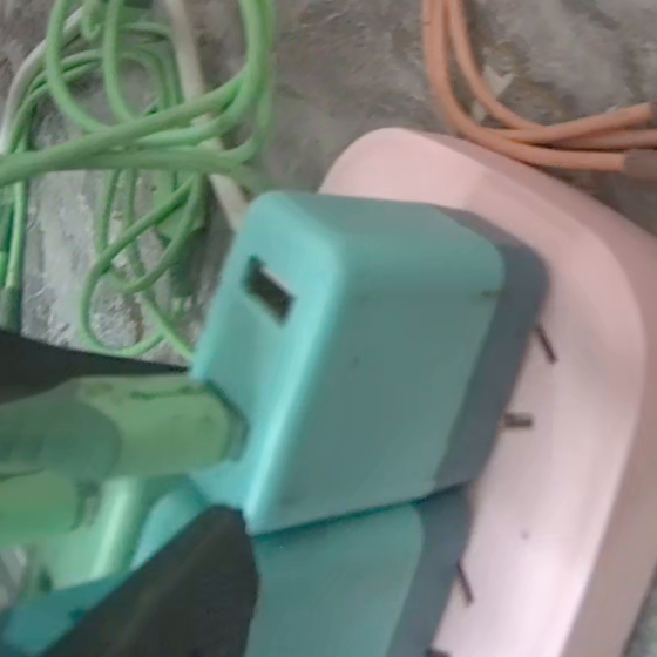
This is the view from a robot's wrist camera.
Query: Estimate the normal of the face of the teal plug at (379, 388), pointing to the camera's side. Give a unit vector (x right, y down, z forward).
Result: x=0.45, y=0.50, z=-0.74
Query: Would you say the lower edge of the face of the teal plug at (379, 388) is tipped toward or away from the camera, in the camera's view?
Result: away
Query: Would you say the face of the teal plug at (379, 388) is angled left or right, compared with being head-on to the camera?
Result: right
